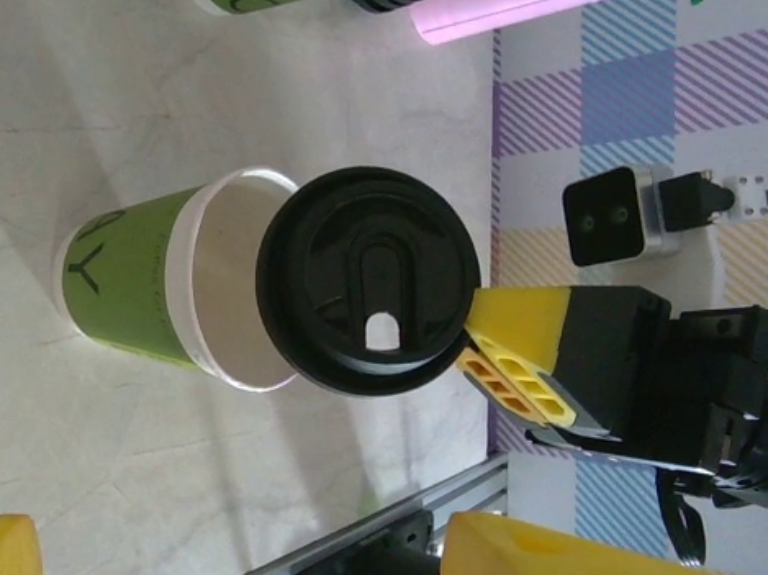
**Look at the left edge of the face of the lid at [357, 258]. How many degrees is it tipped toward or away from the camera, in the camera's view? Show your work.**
Normal (right, down, forward): x=0.42, y=-0.11, z=-0.90
Result: Toward the camera by 23°

